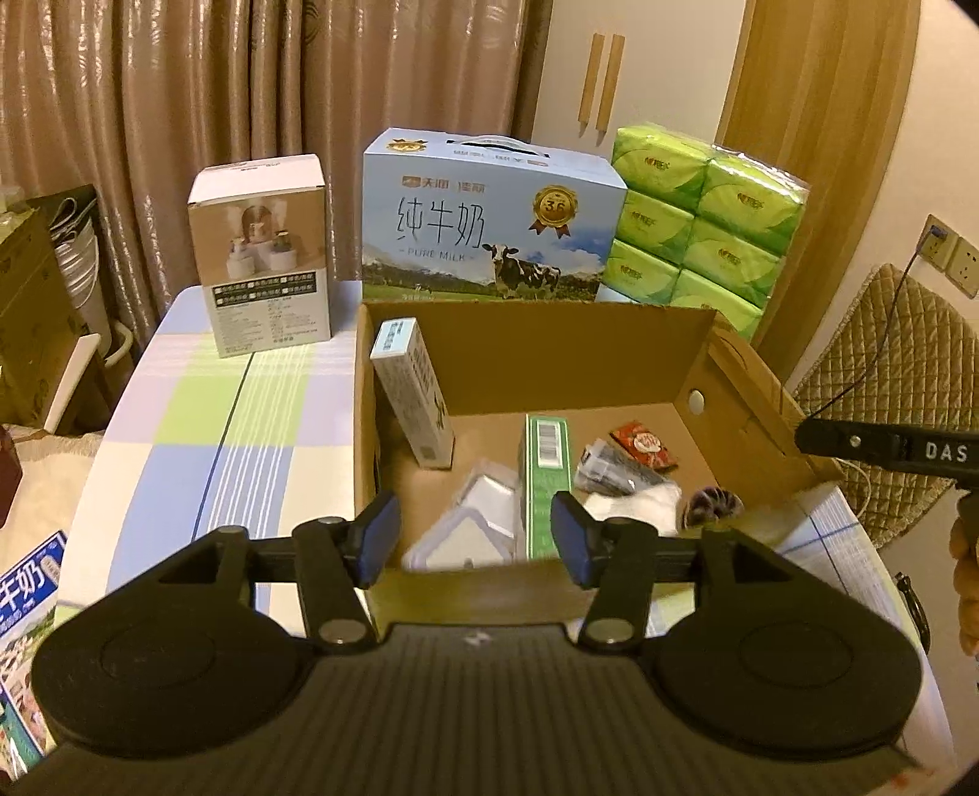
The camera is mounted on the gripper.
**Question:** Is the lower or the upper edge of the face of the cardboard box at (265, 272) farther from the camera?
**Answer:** lower

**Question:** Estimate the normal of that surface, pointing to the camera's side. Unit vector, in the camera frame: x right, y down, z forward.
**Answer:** (0.39, 0.68, -0.62)

